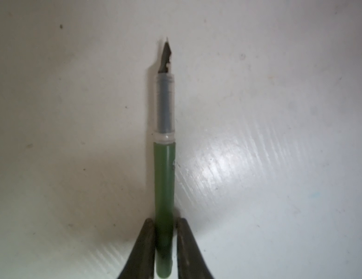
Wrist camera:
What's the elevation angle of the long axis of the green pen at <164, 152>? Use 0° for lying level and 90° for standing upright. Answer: 2°
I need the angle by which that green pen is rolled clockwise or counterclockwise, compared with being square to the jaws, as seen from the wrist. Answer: 1° clockwise
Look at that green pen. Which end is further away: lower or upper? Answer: the lower end
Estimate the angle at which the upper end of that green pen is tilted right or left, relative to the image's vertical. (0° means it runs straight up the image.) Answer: 0°
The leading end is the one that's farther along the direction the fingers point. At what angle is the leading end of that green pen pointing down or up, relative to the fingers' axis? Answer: 74° up
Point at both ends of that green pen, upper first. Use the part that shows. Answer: <165, 41> and <163, 277>
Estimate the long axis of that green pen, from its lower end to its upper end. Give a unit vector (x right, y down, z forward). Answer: [0.03, -0.98, -0.18]
